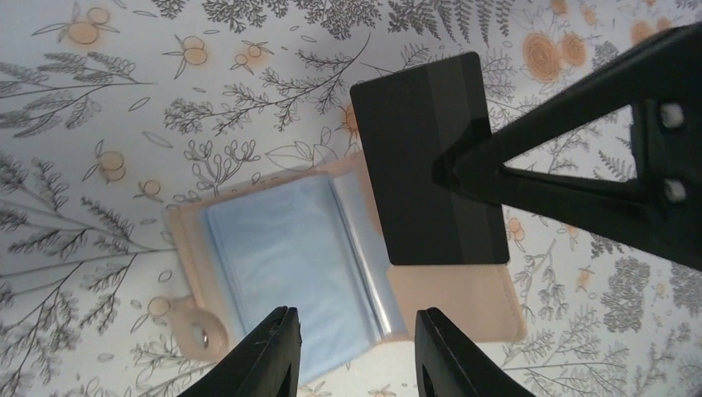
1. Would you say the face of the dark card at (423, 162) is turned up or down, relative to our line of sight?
down
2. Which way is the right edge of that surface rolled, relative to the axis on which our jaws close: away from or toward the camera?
toward
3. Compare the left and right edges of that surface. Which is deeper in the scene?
left
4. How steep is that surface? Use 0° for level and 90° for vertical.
54°
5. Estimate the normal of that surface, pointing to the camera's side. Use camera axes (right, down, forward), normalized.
(-0.43, 0.30, -0.85)
